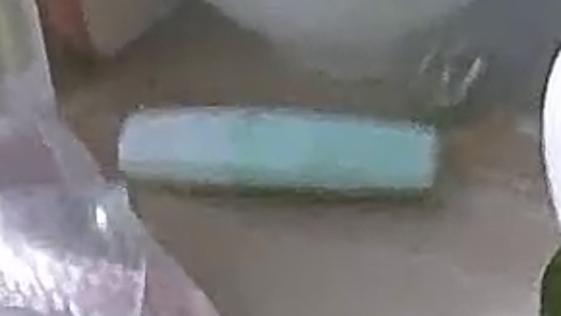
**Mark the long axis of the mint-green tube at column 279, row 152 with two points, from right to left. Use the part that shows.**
column 441, row 164 and column 116, row 147

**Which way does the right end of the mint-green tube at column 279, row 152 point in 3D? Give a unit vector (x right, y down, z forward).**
x=0.97, y=0.04, z=-0.22

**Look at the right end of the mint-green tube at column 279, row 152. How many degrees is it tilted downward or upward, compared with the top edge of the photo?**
3° downward

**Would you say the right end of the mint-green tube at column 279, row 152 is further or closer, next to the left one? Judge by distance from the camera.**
Closer

